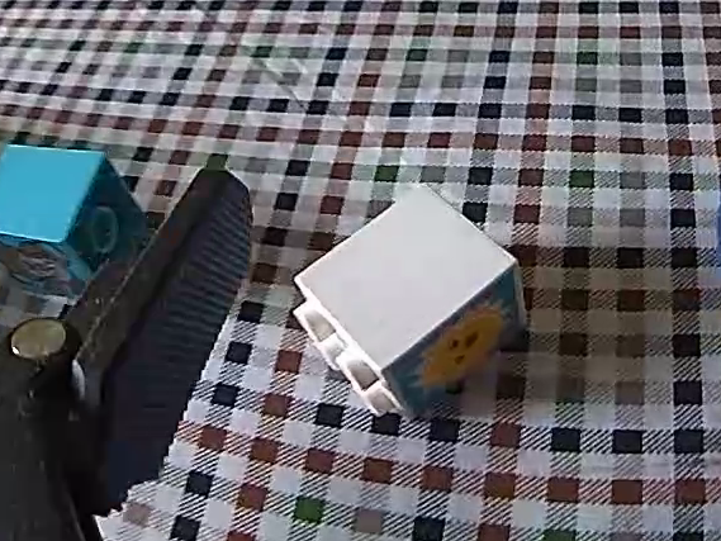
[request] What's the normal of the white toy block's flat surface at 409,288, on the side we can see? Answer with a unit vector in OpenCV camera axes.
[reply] [-0.22, -0.50, -0.84]
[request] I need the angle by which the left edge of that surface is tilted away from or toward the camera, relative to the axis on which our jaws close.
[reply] Away from the camera by 6 degrees
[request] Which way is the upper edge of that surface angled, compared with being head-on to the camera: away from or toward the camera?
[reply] Away from the camera
